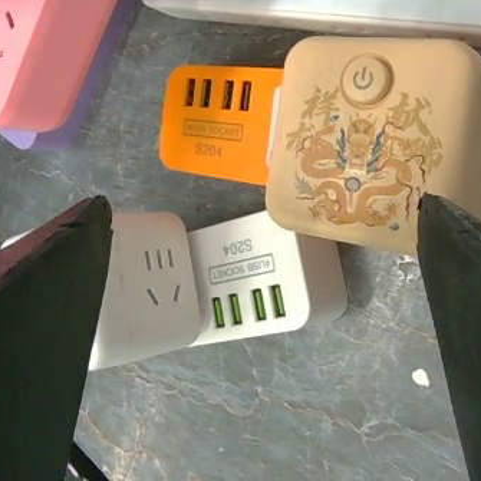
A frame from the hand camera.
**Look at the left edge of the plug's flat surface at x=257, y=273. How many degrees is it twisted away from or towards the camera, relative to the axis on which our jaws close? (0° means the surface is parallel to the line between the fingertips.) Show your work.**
Normal (right, down, forward): [-0.56, 0.06, -0.82]
Line between the fingertips: [1.00, 0.00, -0.05]
Result: 31 deg away from the camera

